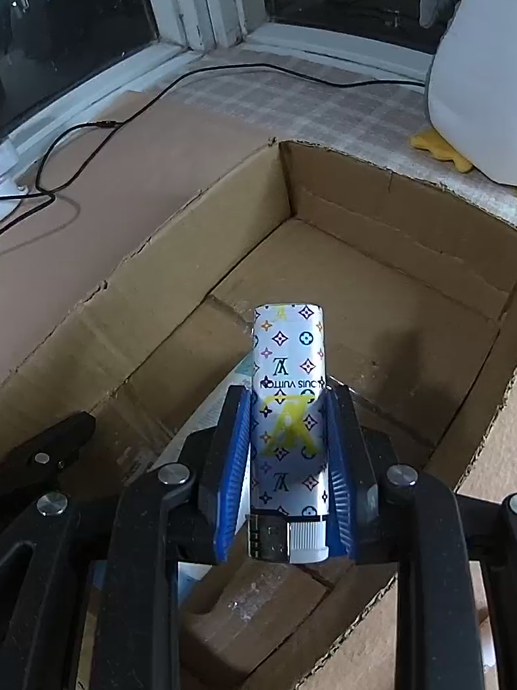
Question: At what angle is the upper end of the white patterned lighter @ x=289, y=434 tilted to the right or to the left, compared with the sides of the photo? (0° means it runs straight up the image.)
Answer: 0 deg

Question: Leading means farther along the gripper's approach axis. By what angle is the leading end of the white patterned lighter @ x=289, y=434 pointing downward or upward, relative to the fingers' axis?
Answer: 50 deg up

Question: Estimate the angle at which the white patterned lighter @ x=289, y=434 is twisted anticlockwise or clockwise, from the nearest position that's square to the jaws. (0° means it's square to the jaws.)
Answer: 0 deg

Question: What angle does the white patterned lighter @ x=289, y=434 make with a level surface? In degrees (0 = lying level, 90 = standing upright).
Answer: 9 deg

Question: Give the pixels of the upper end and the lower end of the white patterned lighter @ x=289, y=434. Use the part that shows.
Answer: x=289, y=303 and x=288, y=563

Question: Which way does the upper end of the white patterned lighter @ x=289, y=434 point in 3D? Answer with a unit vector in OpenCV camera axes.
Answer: [0.03, -0.95, 0.31]

